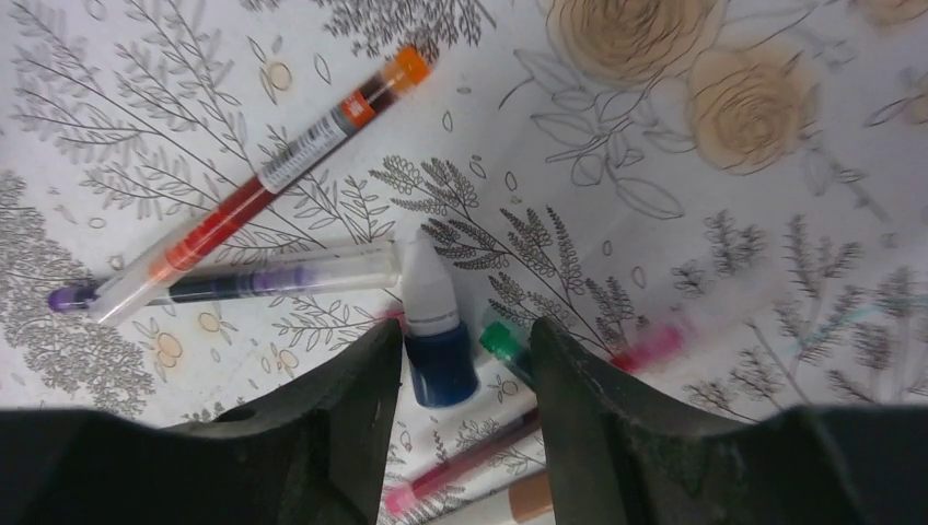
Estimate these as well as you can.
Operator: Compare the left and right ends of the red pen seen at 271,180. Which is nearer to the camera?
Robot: the right end
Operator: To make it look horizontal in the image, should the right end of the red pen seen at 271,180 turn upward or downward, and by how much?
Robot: turn it 39° downward
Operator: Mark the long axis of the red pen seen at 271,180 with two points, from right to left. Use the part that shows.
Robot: 423,59 and 96,321
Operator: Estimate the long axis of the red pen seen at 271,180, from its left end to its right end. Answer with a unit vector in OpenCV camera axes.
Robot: [0.81, -0.49, -0.31]
